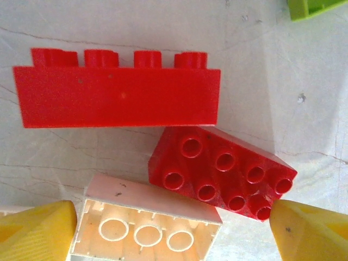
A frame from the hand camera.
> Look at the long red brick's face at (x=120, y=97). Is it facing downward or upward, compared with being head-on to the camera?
Down
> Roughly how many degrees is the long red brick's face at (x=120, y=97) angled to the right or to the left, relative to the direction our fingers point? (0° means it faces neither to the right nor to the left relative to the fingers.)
8 deg right
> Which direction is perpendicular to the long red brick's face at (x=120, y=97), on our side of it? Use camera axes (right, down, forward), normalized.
(0.16, 0.29, -0.94)
